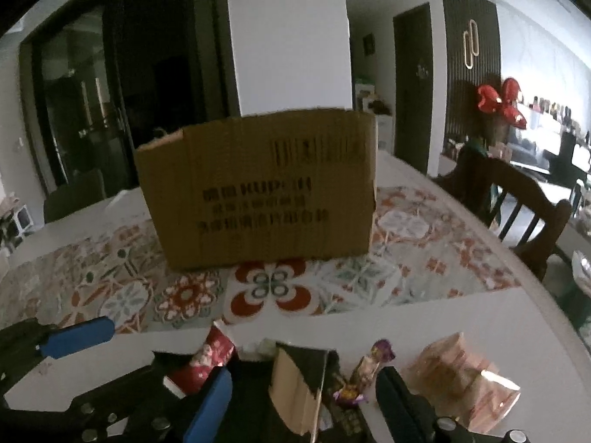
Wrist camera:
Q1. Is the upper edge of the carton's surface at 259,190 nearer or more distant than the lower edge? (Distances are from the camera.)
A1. nearer

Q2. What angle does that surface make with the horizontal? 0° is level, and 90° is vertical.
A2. 89°

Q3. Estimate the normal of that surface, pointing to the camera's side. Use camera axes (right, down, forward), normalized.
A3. (0.00, 0.48, -0.88)

